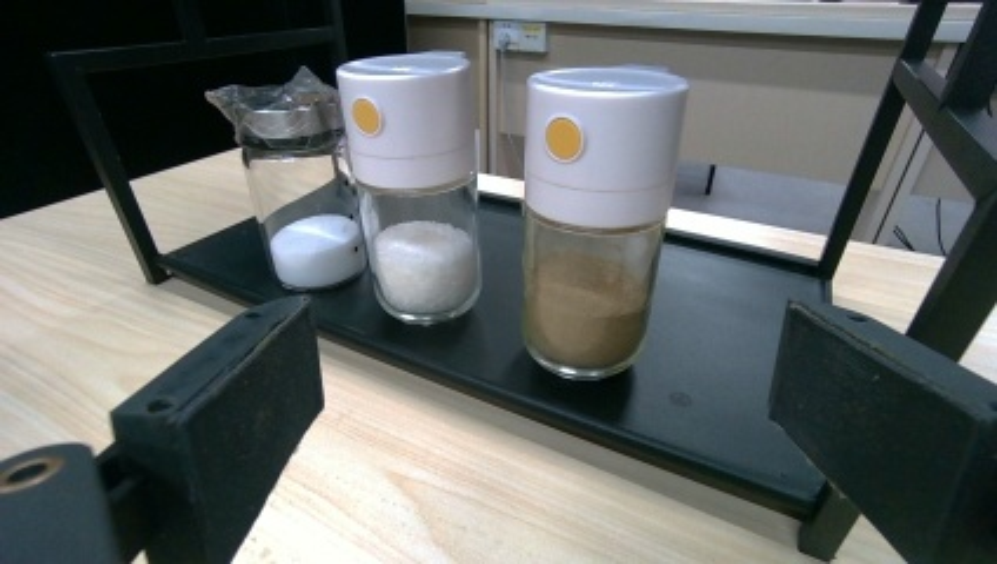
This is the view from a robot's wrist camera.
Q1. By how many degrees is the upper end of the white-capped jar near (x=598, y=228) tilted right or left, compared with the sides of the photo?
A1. right by 7 degrees

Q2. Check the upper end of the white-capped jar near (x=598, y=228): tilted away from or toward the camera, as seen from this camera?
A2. toward the camera

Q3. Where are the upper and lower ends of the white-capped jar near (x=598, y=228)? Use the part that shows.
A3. (x=616, y=66) and (x=580, y=378)

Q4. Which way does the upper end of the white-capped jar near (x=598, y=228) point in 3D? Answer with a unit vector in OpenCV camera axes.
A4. [0.00, -0.84, -0.54]

